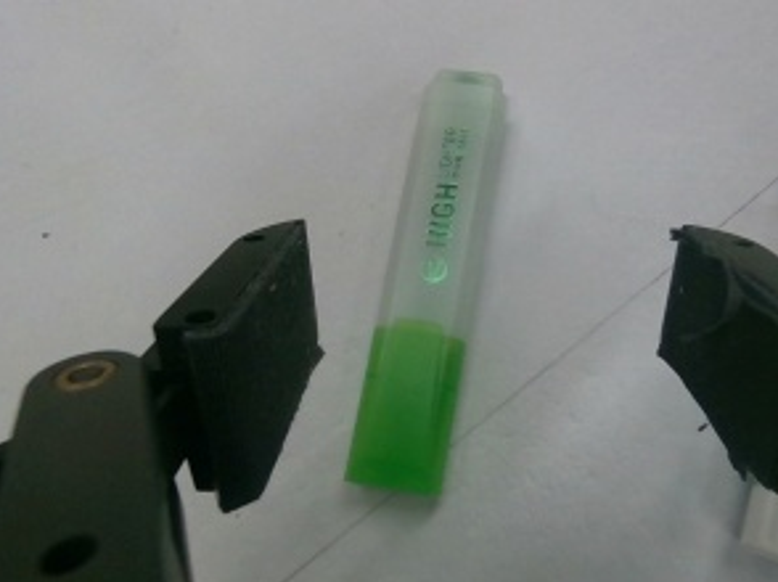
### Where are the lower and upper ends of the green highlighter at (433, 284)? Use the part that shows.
(391, 490) and (476, 71)

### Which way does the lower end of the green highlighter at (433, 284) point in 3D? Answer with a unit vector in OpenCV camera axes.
(-0.21, 0.93, -0.30)

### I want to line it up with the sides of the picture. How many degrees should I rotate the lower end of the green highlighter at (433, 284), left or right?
Turn it right by 11°

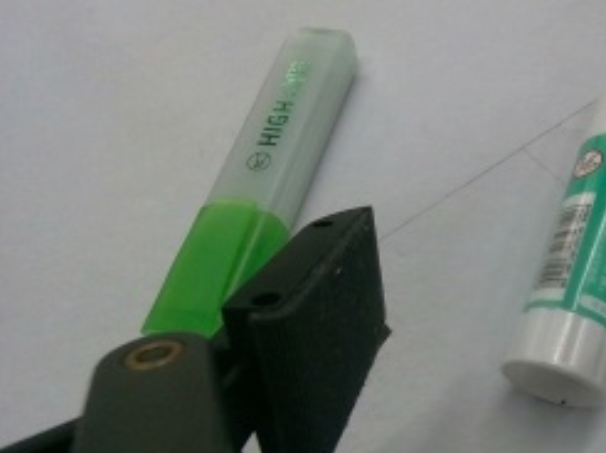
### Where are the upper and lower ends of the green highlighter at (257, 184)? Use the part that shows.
(343, 31) and (169, 341)

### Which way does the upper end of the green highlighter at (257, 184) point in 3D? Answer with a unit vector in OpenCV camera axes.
(0.37, -0.79, 0.48)

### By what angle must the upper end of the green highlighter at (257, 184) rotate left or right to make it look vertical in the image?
Turn it left by 29°

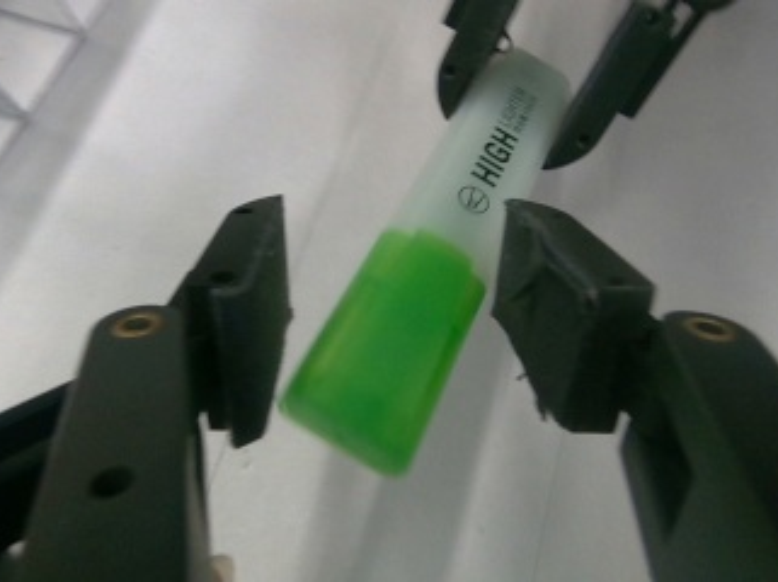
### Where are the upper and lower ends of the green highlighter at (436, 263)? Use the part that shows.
(534, 57) and (344, 452)

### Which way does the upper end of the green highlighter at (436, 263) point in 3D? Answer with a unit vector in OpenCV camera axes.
(0.39, -0.75, 0.53)

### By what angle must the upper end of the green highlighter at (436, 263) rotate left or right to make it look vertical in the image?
Turn it left by 26°

